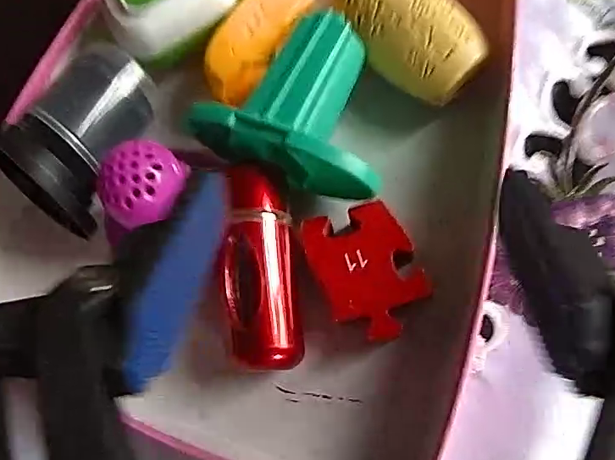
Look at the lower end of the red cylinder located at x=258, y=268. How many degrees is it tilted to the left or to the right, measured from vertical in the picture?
4 degrees to the right
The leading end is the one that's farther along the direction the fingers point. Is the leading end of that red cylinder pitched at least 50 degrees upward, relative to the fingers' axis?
no
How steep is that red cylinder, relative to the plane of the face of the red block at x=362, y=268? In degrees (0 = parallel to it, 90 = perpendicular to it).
1 degree
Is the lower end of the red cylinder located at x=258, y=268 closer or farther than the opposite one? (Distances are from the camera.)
closer
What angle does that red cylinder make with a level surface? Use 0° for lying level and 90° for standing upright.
3 degrees
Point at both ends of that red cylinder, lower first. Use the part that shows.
x=266, y=370 and x=252, y=164
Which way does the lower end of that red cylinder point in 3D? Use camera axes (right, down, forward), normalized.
[0.08, 0.96, -0.28]
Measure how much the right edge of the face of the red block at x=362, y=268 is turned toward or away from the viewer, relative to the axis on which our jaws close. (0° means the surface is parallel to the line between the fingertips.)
5 degrees toward the viewer
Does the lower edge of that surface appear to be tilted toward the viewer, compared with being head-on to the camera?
yes
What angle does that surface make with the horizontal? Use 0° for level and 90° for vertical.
2 degrees
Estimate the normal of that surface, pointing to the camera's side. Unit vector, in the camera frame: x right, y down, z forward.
[-0.16, -0.28, -0.95]
